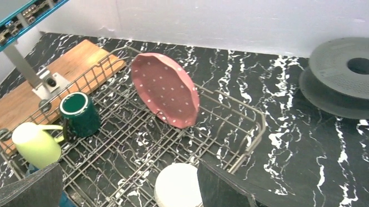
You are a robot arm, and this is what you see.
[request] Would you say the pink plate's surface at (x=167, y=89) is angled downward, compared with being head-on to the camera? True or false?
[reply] true
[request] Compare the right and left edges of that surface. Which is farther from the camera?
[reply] the left edge
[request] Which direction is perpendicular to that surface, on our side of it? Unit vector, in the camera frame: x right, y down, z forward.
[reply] x=-0.62, y=0.57, z=-0.54
